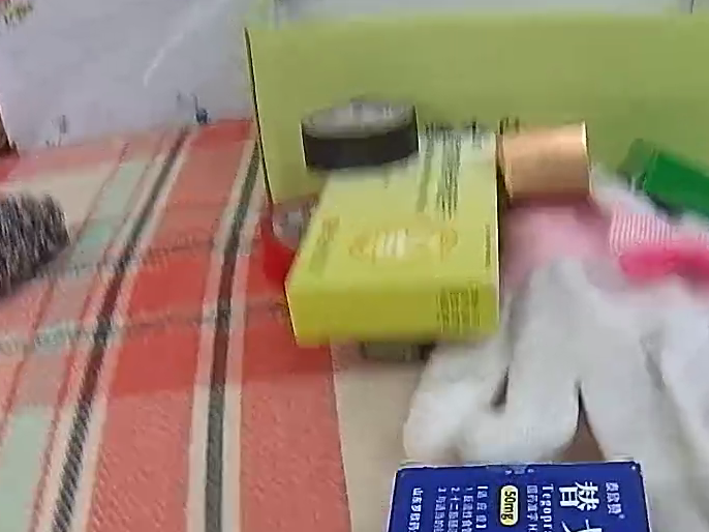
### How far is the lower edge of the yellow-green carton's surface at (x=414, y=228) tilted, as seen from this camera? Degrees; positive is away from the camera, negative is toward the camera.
-61

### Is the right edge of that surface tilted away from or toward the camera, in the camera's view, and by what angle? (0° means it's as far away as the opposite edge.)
7° toward

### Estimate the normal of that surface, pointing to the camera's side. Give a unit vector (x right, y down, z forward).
x=-0.11, y=-0.85, z=-0.51

